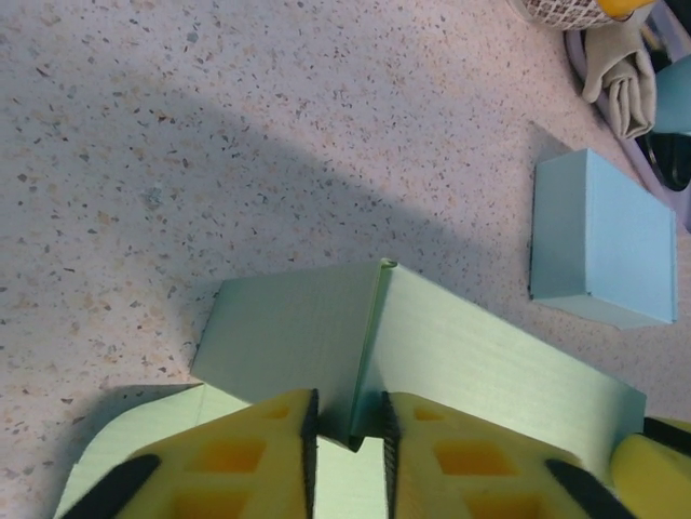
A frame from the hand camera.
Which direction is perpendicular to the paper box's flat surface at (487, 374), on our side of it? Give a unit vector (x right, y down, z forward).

(0.58, -0.01, -0.81)

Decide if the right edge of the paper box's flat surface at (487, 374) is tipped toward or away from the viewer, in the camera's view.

away

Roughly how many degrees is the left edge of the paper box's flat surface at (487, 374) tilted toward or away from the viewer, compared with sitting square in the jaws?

toward by 37 degrees

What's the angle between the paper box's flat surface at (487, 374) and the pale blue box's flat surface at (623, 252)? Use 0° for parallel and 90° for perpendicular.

4 degrees

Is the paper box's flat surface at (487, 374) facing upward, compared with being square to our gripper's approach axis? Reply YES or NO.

YES

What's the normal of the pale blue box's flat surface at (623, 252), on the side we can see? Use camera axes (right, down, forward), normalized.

(0.57, -0.07, -0.82)

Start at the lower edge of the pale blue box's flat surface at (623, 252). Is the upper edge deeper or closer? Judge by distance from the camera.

deeper

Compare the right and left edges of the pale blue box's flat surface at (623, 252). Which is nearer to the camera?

left

